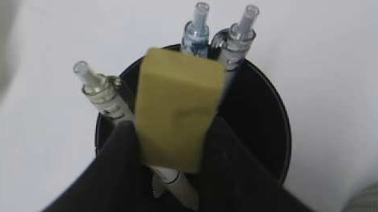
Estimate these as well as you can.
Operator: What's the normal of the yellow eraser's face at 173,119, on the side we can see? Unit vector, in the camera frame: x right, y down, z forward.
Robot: x=-0.02, y=0.62, z=-0.78
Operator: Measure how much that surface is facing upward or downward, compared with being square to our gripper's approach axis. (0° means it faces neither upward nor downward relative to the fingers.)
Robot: 9 deg downward
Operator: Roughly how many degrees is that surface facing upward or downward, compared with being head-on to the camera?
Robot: 41 deg downward
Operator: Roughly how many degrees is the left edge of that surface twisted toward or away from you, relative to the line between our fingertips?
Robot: 4 deg away from me
